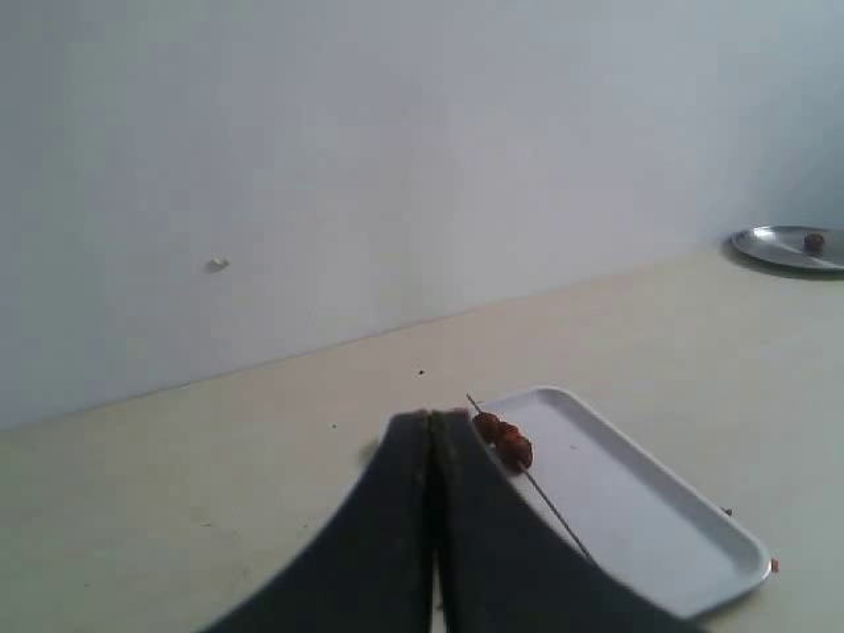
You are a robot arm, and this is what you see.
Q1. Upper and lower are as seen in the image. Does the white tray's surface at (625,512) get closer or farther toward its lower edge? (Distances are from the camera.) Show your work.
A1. Normal (right, down, forward): [-0.06, -0.91, -0.41]
Result: closer

